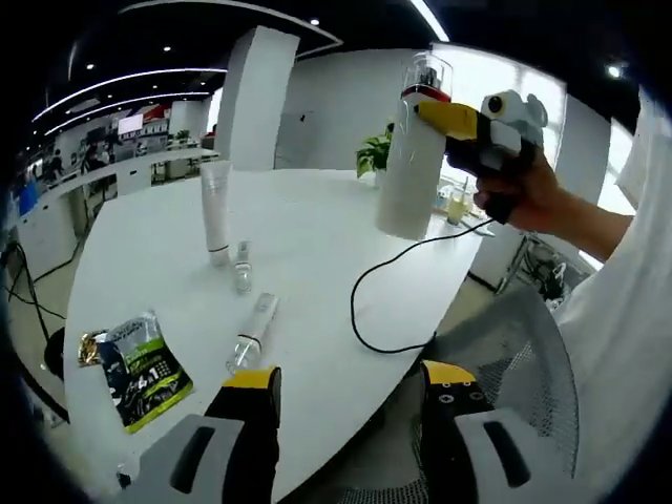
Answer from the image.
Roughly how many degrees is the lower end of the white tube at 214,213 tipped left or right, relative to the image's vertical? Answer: Right by 2 degrees.
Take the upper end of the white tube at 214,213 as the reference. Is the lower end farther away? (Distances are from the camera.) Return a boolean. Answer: True
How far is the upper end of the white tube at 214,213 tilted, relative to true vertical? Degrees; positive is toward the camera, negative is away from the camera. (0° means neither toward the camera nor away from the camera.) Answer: -2
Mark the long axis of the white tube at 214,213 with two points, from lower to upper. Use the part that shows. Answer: 219,264 and 215,161
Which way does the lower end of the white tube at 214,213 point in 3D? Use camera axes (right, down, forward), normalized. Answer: x=-0.16, y=0.88, z=0.45
